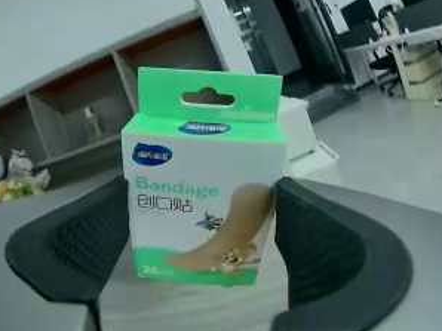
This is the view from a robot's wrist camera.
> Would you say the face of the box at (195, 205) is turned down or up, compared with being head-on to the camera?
Down.
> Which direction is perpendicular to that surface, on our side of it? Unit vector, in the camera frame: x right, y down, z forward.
x=0.07, y=0.51, z=-0.86
